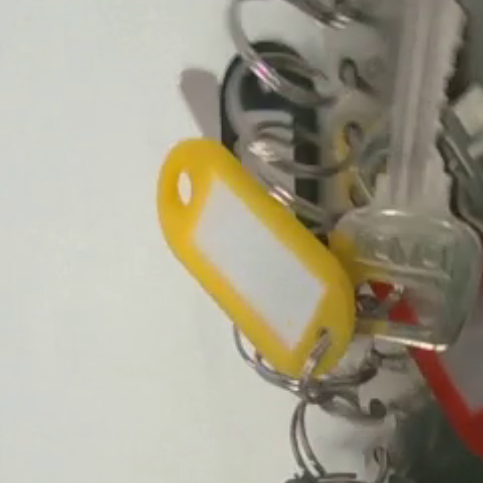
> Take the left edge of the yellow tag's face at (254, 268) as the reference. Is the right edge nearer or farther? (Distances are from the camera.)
nearer
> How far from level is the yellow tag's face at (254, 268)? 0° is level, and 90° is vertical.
7°
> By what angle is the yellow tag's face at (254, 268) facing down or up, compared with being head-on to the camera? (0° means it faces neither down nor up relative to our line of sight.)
down by 8°
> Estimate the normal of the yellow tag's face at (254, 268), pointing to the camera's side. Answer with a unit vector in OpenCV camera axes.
[-0.72, 0.07, -0.69]
